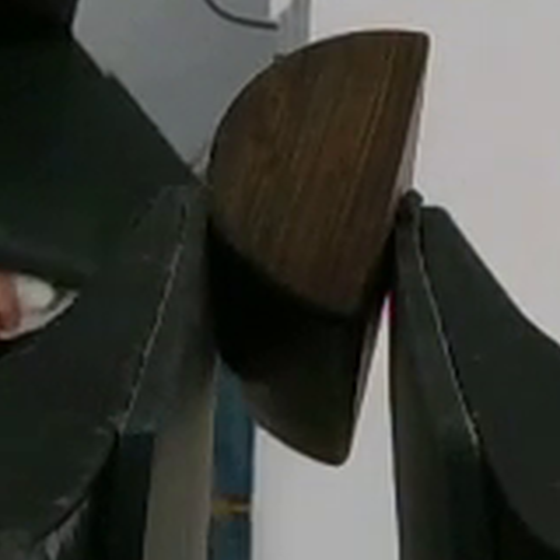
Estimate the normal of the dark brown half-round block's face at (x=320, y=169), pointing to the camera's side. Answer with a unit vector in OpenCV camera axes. (-0.16, -0.53, -0.83)
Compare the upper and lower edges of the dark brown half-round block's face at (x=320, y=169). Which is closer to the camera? the lower edge
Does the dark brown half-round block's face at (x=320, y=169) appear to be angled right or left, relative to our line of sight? left
